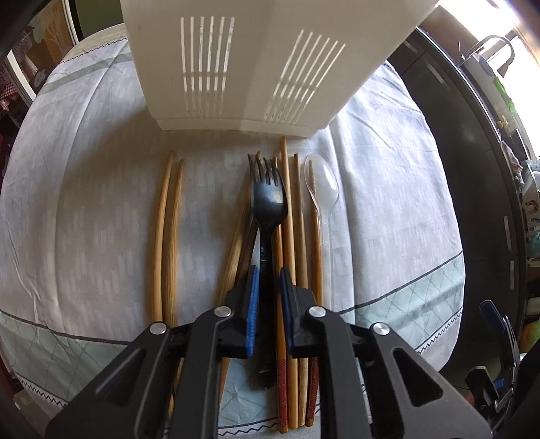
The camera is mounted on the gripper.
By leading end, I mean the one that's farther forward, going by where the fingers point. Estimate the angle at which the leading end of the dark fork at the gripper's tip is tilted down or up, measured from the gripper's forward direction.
66 degrees up
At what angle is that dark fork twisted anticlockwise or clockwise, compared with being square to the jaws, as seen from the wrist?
1 degree clockwise
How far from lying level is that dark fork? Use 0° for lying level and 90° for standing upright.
3 degrees
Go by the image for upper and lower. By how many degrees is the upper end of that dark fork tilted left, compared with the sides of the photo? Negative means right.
-1
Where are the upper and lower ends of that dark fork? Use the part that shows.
[269, 154] and [265, 388]
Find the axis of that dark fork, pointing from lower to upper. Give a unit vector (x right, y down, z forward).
[0.01, -0.99, 0.16]
